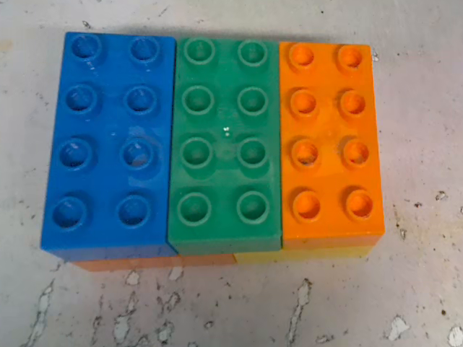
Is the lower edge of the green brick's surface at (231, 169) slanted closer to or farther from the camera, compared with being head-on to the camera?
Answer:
Closer to the camera.
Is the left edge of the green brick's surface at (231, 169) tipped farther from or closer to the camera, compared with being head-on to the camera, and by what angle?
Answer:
Farther from the camera by 7 deg.
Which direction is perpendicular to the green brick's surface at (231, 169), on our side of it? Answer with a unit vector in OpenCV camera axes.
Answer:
(-0.11, -0.32, -0.94)
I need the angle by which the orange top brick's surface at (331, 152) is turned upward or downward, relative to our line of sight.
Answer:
Upward by 20 deg.
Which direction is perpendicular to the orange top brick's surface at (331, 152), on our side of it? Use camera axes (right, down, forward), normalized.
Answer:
(-0.13, -0.30, -0.95)
